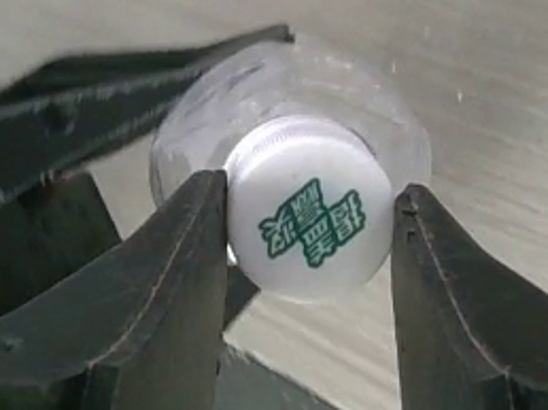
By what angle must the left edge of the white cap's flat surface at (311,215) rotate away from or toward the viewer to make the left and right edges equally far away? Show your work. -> Normal (right, down, forward): x=0.06, y=0.31, z=-0.95
Result: turn it away from the viewer by 6°
